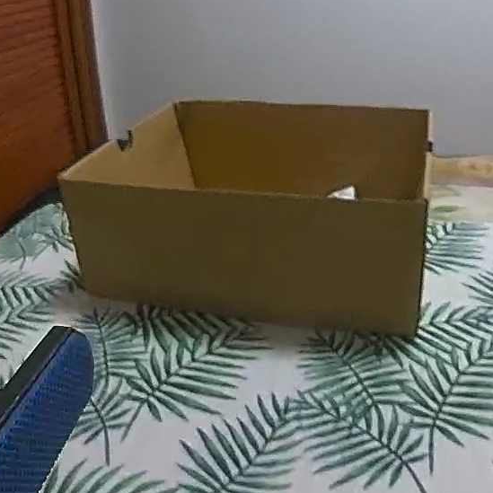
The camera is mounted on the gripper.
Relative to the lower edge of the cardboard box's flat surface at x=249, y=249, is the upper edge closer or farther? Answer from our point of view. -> Closer.
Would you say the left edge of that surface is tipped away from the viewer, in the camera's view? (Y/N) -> Y
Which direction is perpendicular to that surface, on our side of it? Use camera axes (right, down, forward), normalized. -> [-0.30, 0.54, -0.79]
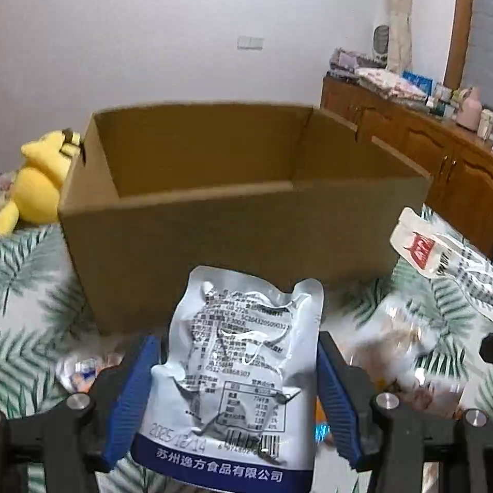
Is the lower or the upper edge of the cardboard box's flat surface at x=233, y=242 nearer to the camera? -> Upper.
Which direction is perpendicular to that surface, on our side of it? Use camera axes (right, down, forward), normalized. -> [0.34, 0.65, -0.68]
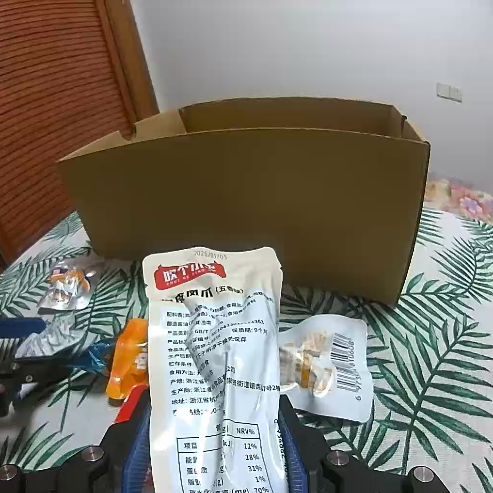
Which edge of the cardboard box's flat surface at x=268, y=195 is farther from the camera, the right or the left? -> Left.
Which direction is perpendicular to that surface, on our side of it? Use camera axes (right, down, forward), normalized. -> [-0.34, 0.58, -0.74]
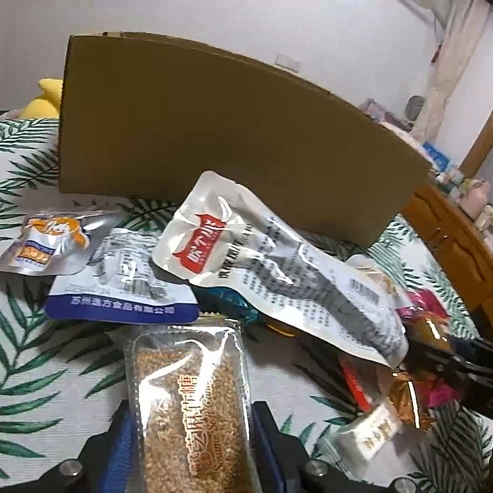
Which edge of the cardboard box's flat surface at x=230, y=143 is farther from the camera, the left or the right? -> Right.
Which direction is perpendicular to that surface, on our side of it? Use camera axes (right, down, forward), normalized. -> [0.17, 0.70, -0.69]
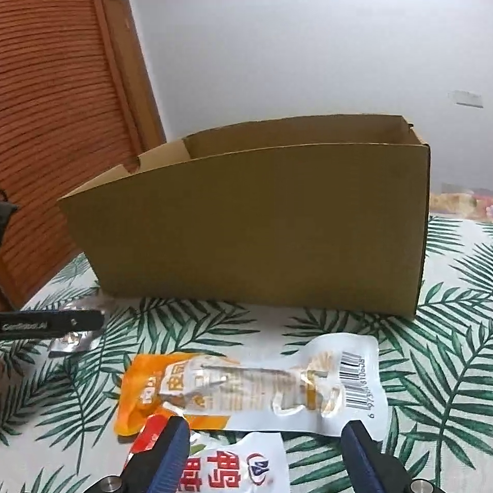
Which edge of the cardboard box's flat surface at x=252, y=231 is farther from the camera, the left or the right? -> Left.
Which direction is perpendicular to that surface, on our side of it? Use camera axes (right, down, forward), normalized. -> [-0.34, 0.52, -0.78]
